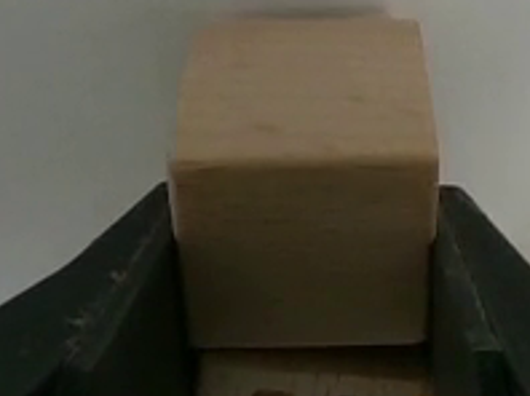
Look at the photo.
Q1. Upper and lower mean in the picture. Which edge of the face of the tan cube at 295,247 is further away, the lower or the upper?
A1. Lower.

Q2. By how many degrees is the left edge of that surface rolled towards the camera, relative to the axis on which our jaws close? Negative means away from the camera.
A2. 0

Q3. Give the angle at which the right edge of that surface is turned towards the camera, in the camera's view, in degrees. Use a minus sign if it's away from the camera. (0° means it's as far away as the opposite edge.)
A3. 4

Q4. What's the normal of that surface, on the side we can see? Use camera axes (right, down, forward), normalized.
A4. (-0.07, 0.59, -0.81)

